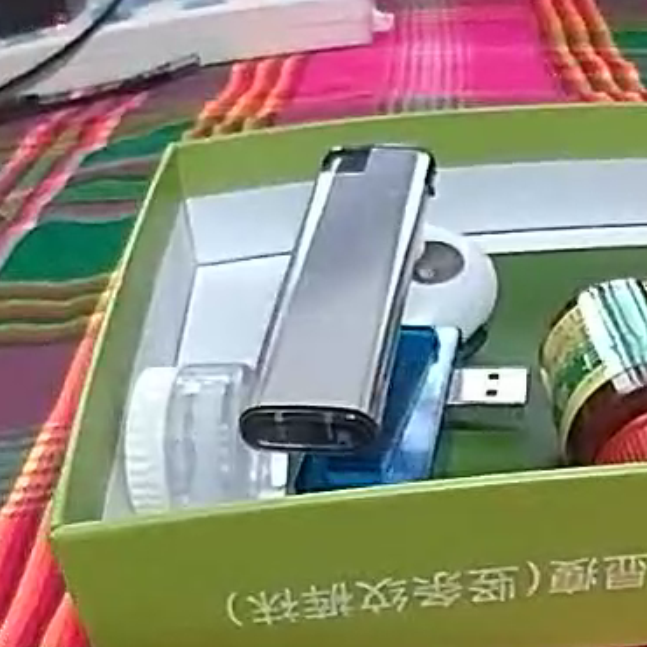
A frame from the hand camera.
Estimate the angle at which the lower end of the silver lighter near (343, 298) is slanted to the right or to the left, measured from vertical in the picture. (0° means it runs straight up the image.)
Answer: 11 degrees to the left
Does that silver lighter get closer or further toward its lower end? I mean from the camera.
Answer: closer
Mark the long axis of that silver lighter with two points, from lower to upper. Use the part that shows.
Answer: (312, 460) and (377, 138)
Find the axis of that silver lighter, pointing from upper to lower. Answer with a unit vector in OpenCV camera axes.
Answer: (-0.13, 0.68, -0.72)
